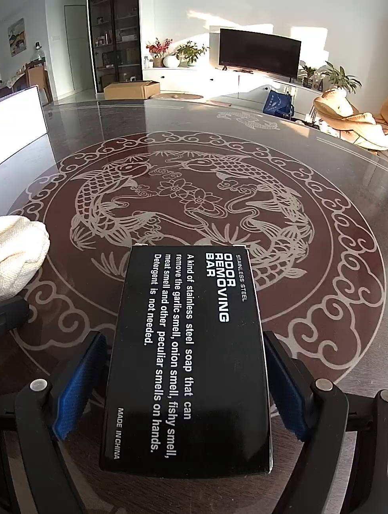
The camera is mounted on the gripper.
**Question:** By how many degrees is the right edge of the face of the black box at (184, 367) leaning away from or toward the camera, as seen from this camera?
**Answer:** away by 1°

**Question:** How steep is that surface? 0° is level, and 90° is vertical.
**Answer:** 2°

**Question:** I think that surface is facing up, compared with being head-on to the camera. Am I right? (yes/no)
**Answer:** yes

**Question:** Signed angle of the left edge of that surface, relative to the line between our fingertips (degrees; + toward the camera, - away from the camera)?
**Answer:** -1

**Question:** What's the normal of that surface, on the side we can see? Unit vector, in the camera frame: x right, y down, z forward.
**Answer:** x=0.04, y=-0.69, z=-0.72

